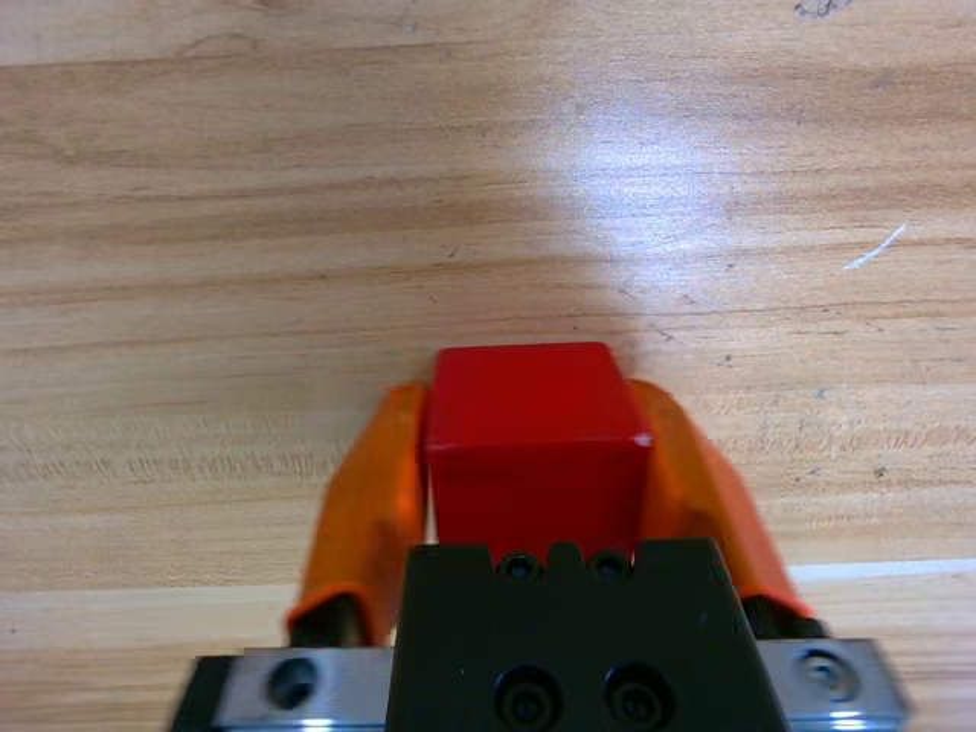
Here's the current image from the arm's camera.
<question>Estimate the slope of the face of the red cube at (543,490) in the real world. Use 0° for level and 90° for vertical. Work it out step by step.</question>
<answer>Normal (right, down, forward): [0.01, 0.47, -0.88]
Up: [0.01, 0.46, -0.89]
Result: 1 deg</answer>
